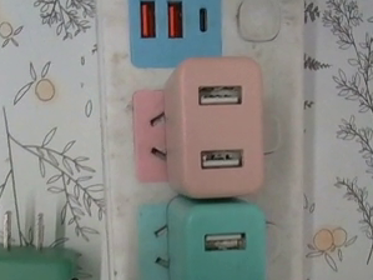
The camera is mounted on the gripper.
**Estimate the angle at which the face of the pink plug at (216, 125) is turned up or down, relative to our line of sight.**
Up by 4°.

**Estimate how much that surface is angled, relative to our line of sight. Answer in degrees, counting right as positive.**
10

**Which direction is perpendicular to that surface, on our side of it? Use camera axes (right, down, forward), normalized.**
(0.11, -0.05, -0.99)

